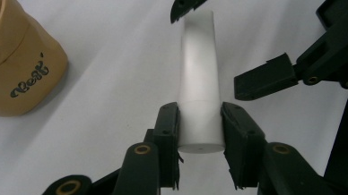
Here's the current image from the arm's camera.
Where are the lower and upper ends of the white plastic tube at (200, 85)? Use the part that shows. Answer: (202, 153) and (198, 11)
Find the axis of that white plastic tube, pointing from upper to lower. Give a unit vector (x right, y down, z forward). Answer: x=-0.03, y=0.91, z=-0.42
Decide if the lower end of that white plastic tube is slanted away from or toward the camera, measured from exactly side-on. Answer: toward the camera
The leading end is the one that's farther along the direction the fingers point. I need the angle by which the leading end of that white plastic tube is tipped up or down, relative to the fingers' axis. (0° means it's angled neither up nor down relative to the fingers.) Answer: 51° up
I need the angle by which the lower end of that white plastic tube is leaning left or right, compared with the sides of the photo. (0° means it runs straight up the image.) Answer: 2° right
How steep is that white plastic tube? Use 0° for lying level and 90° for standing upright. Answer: 8°
